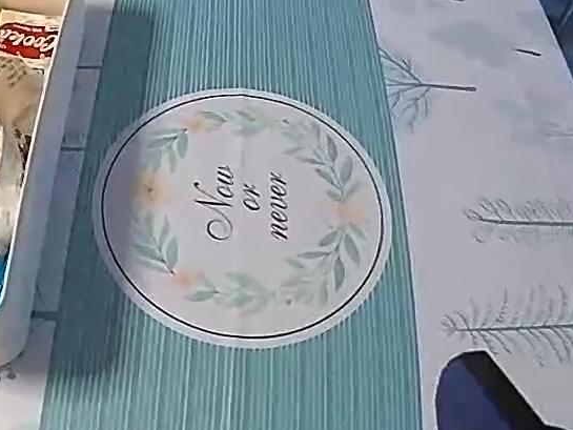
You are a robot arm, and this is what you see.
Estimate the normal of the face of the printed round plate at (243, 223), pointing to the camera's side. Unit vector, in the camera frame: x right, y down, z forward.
[0.17, -0.50, -0.85]
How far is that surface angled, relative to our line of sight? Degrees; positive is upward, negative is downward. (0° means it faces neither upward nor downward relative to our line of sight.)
30
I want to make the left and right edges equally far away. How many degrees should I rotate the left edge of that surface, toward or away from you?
turn it away from me by 8 degrees
